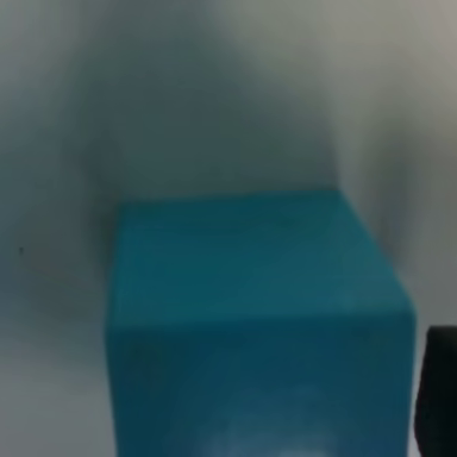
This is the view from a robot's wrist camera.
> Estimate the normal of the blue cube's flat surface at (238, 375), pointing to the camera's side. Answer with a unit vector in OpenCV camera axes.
[0.11, 0.34, -0.94]
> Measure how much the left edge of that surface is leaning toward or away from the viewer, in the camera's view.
8° toward
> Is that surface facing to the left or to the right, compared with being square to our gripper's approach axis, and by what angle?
1° right
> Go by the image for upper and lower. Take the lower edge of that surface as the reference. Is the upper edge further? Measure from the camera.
nope
